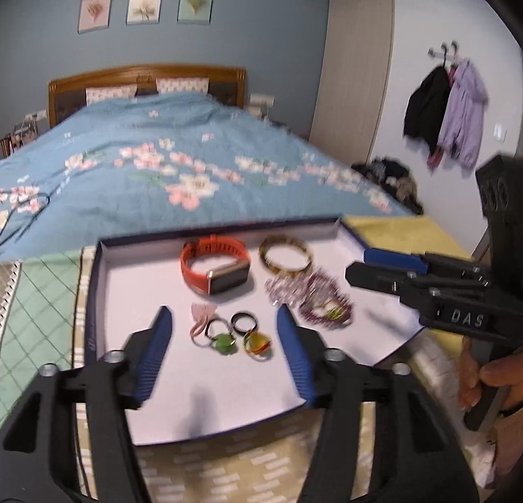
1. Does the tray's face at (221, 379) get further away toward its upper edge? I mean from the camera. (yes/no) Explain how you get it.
Normal (right, down, forward): (0.20, -0.75, -0.63)
Result: yes
